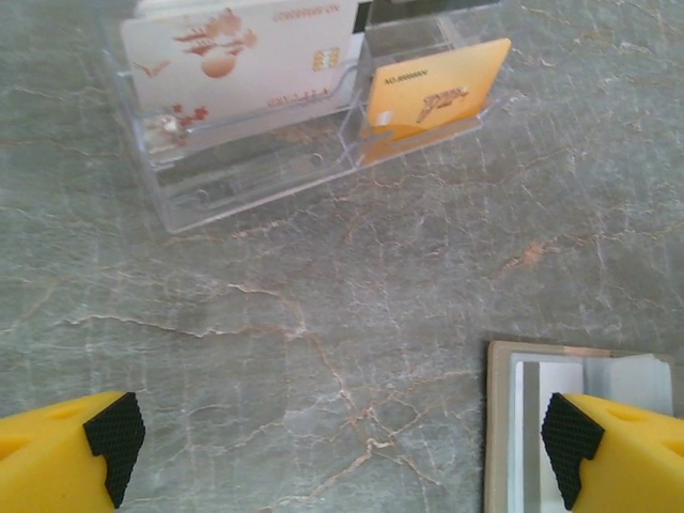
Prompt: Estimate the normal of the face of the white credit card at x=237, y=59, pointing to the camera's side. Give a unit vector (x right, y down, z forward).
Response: [0.51, 0.77, -0.38]

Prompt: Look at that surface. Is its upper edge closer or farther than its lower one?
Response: closer

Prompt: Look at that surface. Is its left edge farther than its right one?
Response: no

